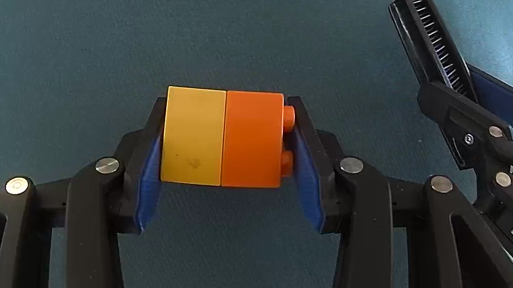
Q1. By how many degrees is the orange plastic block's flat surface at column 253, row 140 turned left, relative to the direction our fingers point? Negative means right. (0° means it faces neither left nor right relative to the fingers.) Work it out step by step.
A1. Normal (right, down, forward): x=0.17, y=0.00, z=-0.99
Fingers: x=-0.10, y=-0.60, z=0.79
Result: -4

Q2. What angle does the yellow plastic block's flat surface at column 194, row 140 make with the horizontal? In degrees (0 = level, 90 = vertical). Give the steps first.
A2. Normal (right, down, forward): x=0.16, y=-0.03, z=-0.99
Up: x=0.17, y=0.00, z=-0.98
Result: 2 degrees

